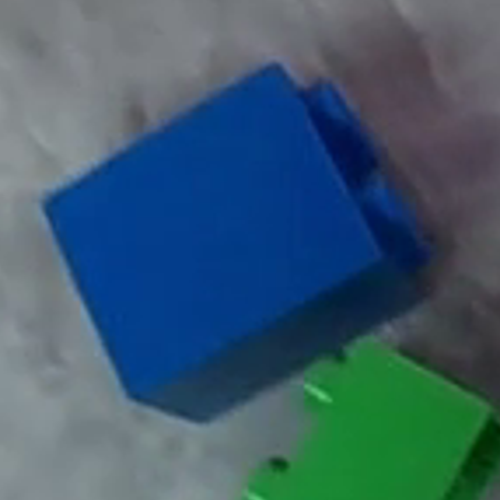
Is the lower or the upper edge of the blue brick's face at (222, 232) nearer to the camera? lower
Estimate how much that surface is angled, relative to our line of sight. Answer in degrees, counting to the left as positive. 18
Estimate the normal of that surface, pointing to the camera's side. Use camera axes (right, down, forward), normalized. [-0.28, -0.20, -0.94]
